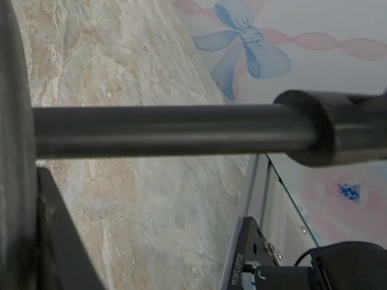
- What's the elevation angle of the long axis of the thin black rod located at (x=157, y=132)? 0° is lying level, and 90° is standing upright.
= 35 degrees.
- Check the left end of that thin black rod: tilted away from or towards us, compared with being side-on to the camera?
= Towards.
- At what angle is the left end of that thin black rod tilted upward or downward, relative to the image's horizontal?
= 2 degrees down.
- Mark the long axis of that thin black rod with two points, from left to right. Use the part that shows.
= (x=34, y=136) and (x=314, y=127)
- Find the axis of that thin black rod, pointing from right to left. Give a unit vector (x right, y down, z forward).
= (-0.84, 0.11, -0.53)
